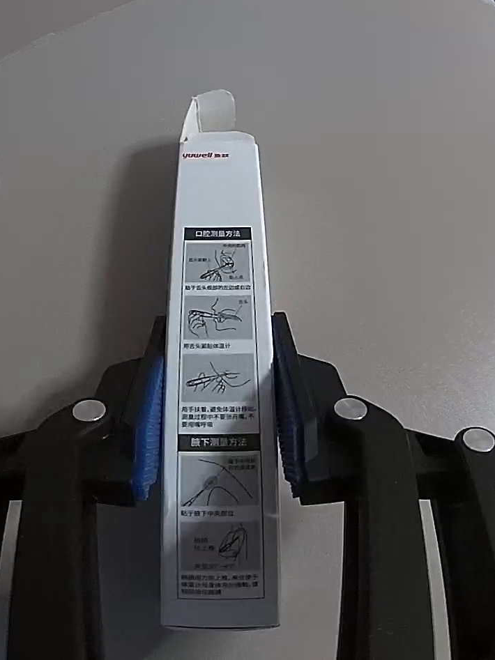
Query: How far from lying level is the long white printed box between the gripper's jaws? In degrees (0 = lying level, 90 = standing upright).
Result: 0°.
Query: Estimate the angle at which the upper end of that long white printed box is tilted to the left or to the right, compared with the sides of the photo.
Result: 1° left.
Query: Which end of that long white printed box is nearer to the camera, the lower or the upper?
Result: Lower.
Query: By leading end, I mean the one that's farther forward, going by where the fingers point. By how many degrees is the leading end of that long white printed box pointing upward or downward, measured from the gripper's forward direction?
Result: 40° up.
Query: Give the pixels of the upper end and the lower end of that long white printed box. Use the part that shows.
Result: [217, 91] and [222, 629]
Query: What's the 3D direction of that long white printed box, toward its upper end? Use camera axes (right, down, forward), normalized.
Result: [-0.04, -0.94, 0.35]
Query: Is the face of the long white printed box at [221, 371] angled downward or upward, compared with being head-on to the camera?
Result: Up.
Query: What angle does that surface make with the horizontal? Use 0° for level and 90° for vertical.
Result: 0°.
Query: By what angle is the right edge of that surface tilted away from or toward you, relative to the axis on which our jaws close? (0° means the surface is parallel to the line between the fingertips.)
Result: 1° toward.
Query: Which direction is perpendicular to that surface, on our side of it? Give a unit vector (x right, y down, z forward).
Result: [0.04, -0.35, -0.94]
